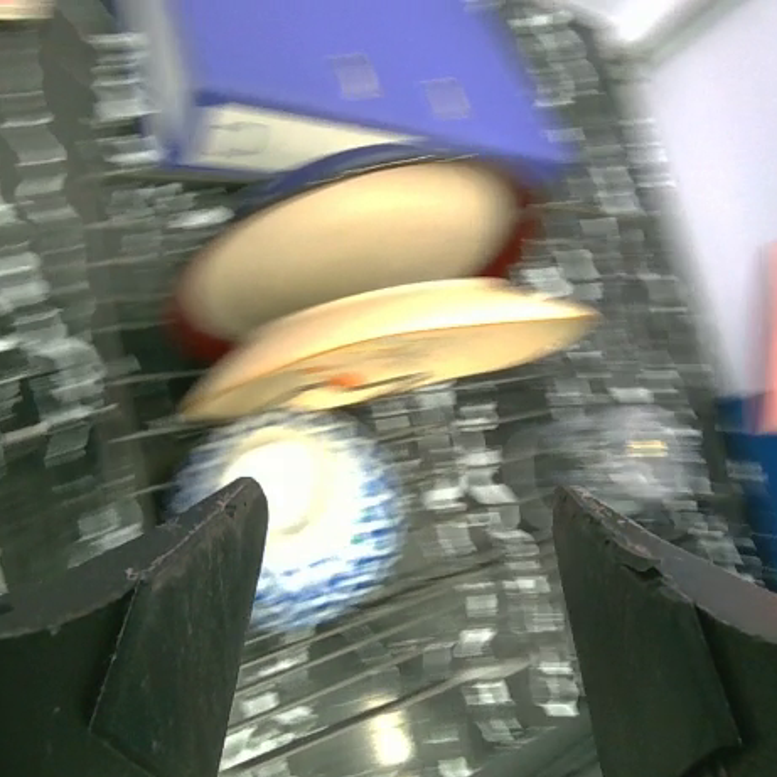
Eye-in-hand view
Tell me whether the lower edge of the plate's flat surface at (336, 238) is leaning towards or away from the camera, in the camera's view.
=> away
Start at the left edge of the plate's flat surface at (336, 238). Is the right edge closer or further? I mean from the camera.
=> further
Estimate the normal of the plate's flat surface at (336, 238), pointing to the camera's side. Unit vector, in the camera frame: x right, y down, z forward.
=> x=0.34, y=0.89, z=-0.30
